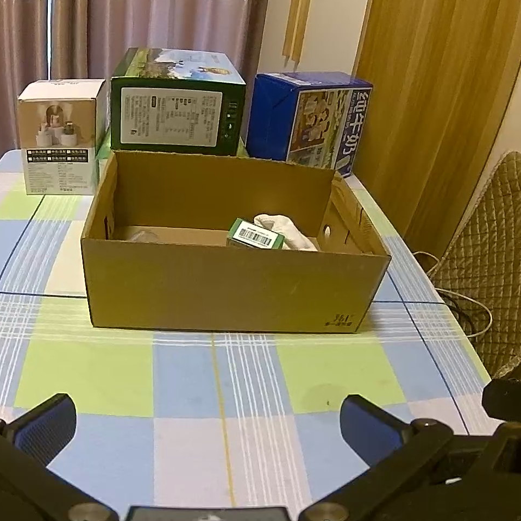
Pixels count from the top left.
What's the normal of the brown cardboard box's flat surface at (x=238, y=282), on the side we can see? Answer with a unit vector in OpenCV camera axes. [0.15, 0.63, -0.76]
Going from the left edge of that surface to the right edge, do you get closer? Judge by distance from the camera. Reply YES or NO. NO
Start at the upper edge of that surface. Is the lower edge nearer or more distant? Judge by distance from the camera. more distant
